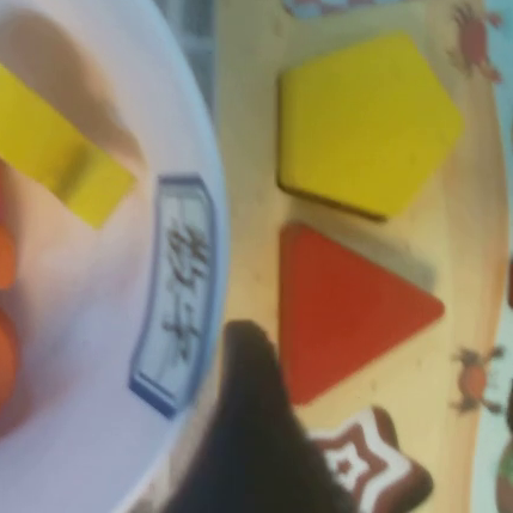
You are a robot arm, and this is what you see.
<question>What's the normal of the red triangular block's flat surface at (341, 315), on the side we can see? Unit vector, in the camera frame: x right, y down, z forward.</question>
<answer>x=0.24, y=0.10, z=-0.97</answer>
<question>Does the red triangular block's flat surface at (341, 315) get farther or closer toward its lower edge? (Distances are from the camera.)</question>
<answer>farther</answer>
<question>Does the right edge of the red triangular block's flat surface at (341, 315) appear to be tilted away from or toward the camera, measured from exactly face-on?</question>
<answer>away from the camera</answer>
